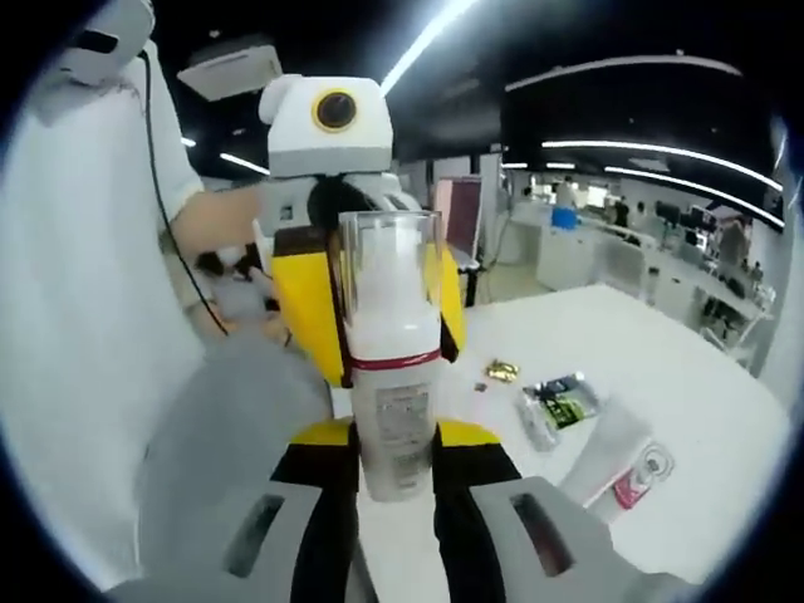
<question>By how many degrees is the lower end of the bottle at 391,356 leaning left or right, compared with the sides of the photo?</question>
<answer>3 deg right.</answer>
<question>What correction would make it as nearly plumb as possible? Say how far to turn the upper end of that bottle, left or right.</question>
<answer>Turn it 1 deg left.</answer>
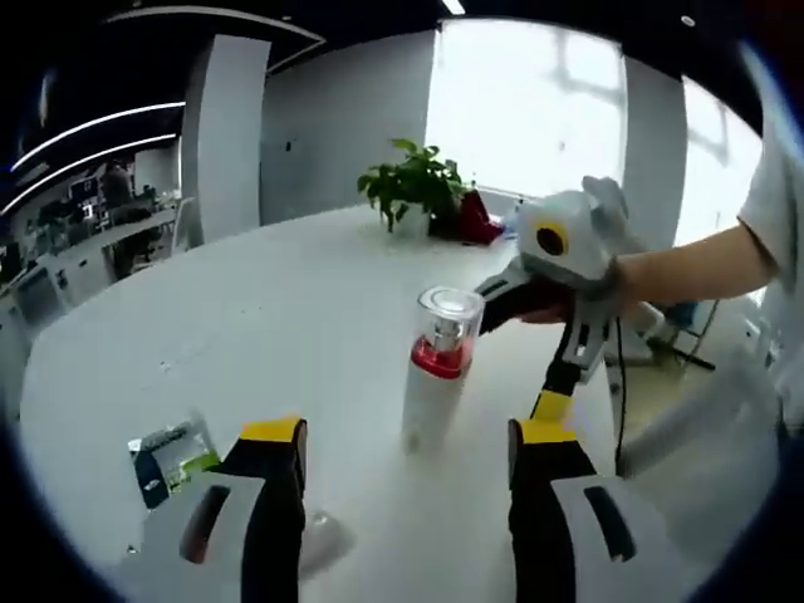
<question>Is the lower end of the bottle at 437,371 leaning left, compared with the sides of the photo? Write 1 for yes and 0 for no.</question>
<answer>1</answer>
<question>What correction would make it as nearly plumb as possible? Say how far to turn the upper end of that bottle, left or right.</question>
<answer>Turn it 1 deg left.</answer>
